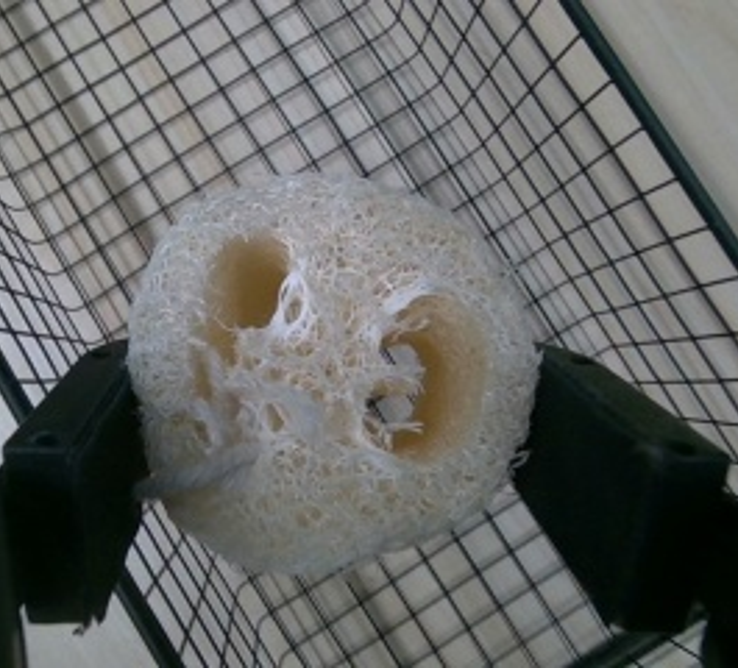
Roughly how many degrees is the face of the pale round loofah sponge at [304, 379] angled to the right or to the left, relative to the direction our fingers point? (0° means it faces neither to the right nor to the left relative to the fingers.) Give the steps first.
Normal (right, down, forward): (0.17, -0.13, -0.98)
Fingers: (-0.15, -0.31, 0.94)
Result: 0°
